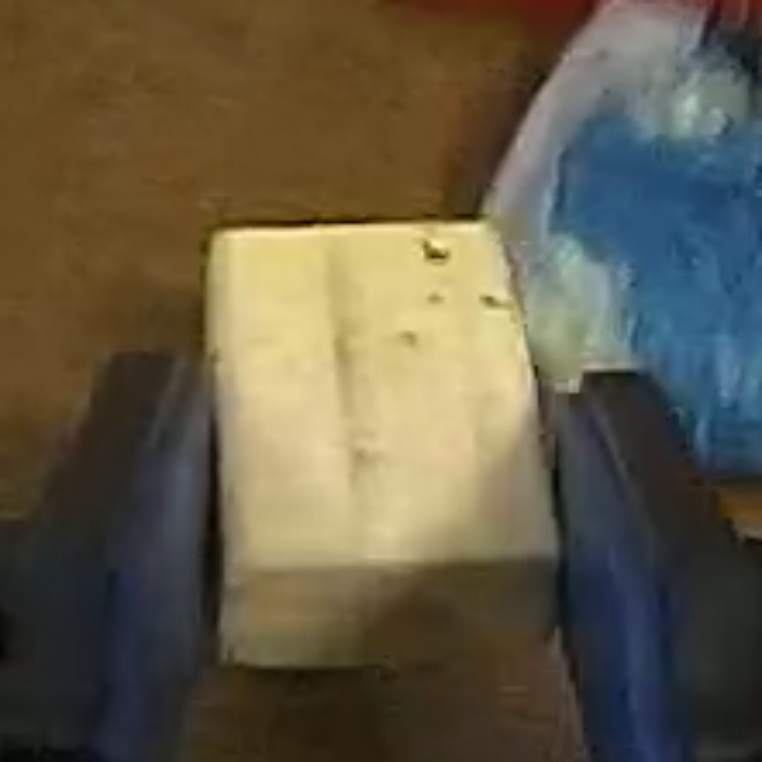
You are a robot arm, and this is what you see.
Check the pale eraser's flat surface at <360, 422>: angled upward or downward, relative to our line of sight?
Up.
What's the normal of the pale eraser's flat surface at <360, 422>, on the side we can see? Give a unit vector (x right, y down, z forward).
x=-0.02, y=-0.75, z=-0.66
